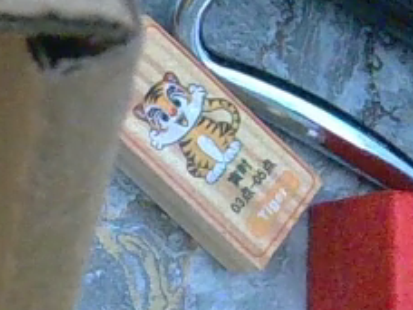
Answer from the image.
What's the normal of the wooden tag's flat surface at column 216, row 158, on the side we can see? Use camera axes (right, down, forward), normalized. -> [0.47, -0.18, -0.86]
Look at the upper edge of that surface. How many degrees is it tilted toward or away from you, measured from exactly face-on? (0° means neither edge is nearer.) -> 11 degrees away.
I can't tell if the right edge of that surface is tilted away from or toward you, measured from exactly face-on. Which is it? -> Away.
